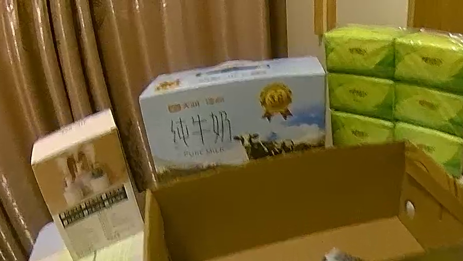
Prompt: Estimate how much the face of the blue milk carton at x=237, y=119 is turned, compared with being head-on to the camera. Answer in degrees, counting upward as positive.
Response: -18

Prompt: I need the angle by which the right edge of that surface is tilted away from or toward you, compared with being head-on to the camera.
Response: toward by 3 deg

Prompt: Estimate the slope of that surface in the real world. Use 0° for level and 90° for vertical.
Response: 89 deg

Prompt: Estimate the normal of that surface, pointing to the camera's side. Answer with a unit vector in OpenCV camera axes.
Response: [-0.06, 0.34, -0.94]

